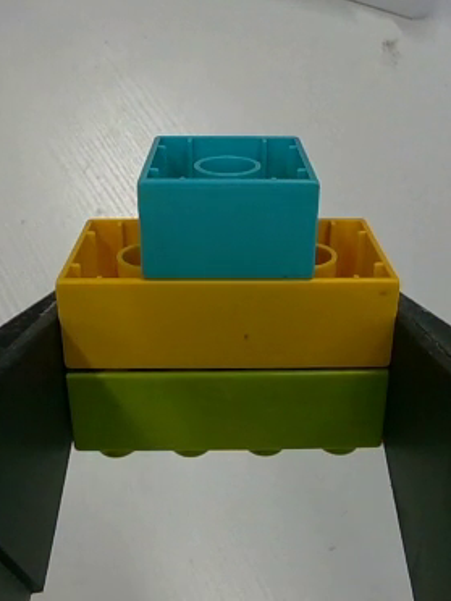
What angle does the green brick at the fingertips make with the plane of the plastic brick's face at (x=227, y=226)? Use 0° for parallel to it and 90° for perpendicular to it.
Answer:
0 deg
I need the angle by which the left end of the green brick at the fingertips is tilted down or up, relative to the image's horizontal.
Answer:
0 deg
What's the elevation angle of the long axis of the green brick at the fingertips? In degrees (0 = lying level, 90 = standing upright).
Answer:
10 deg
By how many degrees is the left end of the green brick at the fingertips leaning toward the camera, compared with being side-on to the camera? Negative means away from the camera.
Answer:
2
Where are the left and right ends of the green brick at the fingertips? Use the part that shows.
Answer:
(x=66, y=413) and (x=390, y=410)
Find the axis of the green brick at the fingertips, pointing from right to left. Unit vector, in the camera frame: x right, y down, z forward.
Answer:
x=-1.00, y=0.00, z=-0.03
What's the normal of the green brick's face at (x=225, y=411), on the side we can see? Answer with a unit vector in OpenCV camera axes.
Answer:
x=0.02, y=0.52, z=-0.86
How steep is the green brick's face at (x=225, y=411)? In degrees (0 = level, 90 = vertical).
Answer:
48 deg
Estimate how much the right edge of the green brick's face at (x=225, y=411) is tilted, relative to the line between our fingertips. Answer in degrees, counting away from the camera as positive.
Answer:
2
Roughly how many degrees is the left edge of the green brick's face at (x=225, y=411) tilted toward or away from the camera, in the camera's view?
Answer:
2 deg toward
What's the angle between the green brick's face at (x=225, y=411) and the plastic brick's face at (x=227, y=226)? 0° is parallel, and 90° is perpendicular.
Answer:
1 deg
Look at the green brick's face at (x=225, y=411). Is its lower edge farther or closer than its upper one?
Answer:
Farther
